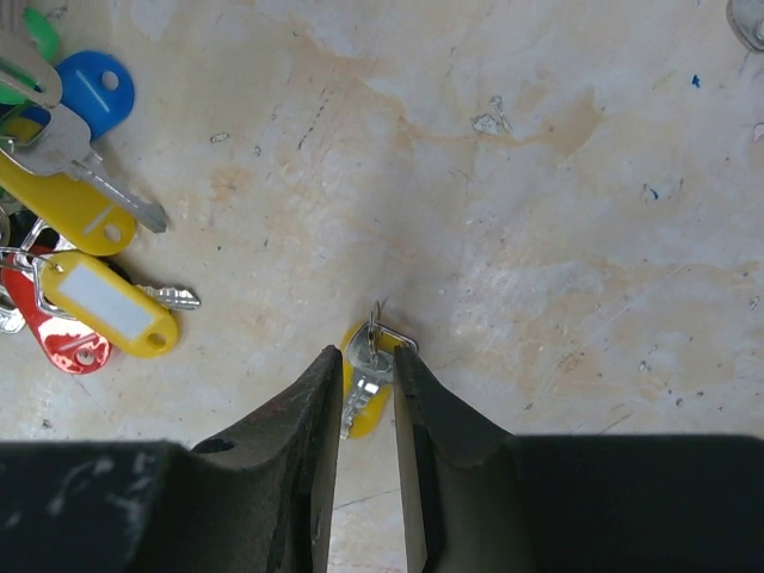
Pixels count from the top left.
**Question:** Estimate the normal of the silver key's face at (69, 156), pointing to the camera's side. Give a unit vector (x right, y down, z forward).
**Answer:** x=0.70, y=-0.22, z=-0.68

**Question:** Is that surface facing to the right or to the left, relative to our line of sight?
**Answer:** To the right

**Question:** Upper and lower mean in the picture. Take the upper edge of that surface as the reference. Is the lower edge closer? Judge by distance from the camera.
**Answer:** Yes

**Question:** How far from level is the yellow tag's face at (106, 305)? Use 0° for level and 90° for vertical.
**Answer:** 14°

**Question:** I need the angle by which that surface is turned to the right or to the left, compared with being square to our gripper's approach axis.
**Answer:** 10° to the right

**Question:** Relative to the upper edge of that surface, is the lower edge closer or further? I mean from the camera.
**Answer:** Further

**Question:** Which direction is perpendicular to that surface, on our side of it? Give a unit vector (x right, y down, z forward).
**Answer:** x=0.17, y=0.38, z=-0.91

